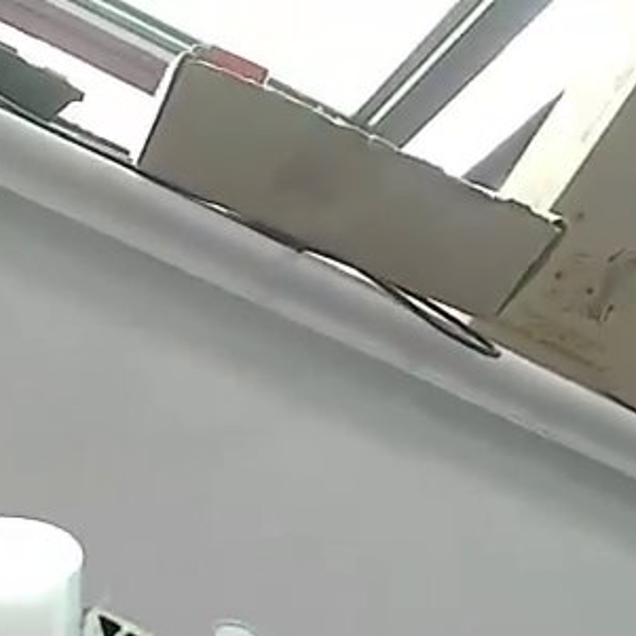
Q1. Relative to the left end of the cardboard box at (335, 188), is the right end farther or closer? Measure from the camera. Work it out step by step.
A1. Ends: right (529, 279); left (154, 104)
Axis, left to right (right, down, forward): x=0.85, y=0.42, z=0.31
Result: farther

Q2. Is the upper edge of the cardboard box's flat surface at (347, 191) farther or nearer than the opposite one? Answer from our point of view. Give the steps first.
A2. Normal (right, down, forward): x=0.19, y=0.30, z=-0.93
Result: nearer

